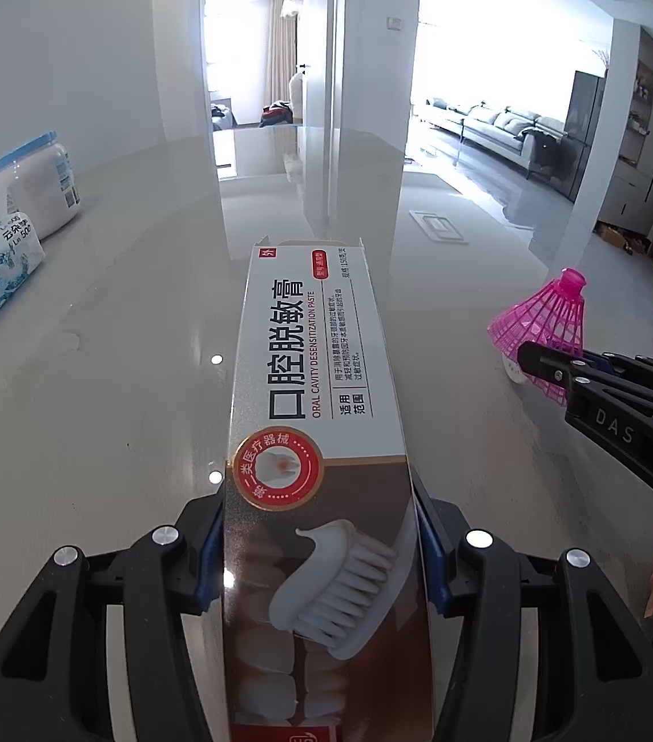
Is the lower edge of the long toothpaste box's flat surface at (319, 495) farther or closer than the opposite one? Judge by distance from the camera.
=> Closer.
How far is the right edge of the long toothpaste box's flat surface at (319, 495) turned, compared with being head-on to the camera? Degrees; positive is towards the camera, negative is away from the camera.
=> -2
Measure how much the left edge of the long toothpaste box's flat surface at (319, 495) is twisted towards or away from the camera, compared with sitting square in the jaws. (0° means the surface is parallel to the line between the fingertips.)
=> 1° towards.
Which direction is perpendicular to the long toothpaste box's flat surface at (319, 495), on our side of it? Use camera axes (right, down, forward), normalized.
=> x=0.05, y=-0.57, z=-0.82
